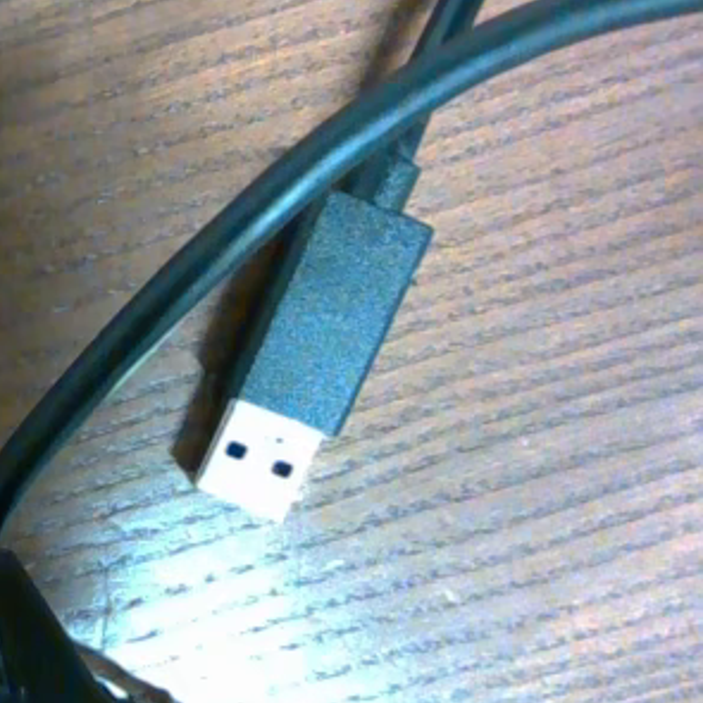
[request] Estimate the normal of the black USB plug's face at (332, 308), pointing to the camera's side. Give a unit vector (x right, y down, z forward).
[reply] (0.41, 0.15, -0.90)
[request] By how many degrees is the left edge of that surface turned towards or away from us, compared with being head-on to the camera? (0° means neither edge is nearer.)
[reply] Towards us by 23°
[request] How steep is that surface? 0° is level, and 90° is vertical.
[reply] 7°
